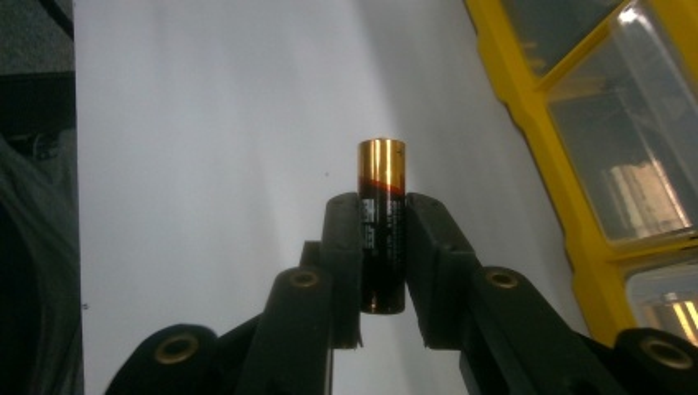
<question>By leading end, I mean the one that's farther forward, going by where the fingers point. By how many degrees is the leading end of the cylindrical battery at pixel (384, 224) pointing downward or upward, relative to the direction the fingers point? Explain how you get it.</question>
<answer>Ends: upper (385, 138); lower (383, 313)
Axis, lower to upper (right, down, forward): (0.01, -1.00, 0.00)
Fingers: (-0.01, -0.31, 0.95)
Result: 72° upward</answer>
